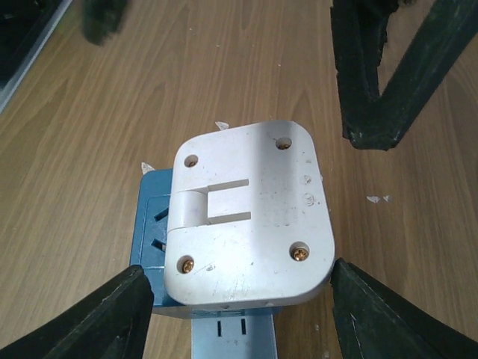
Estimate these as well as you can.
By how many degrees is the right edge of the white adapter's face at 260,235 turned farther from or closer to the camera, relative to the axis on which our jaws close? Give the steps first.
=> Normal (right, down, forward): x=-0.22, y=-0.48, z=-0.85
Line between the fingertips: x=1.00, y=-0.01, z=-0.01
Result: 12° closer to the camera.
